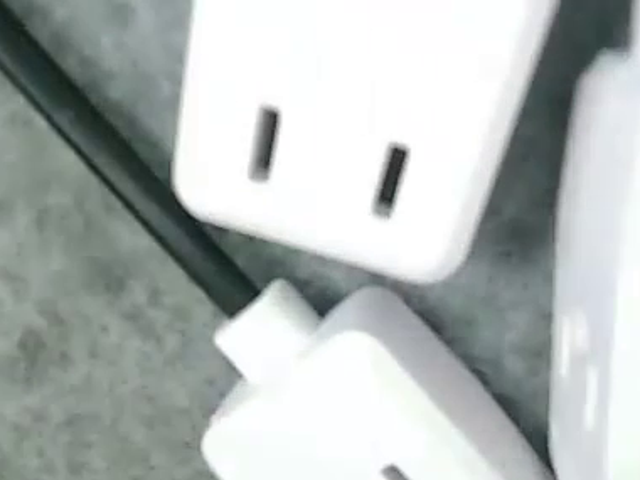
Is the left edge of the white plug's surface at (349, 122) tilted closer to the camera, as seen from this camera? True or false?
false
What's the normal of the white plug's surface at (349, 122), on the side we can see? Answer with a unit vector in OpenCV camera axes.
[-0.21, 0.27, -0.94]
